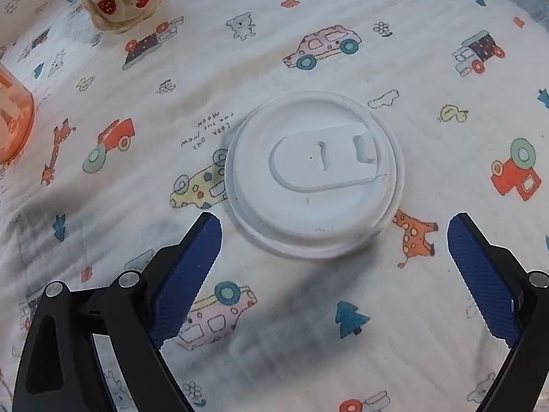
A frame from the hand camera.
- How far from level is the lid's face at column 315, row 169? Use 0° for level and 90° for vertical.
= 2°
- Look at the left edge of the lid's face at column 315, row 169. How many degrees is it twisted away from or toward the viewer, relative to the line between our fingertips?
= Toward by 1°
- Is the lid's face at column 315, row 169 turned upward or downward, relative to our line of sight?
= Up
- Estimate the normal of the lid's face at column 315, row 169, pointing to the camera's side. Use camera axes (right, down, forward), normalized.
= x=-0.16, y=-0.20, z=-0.97
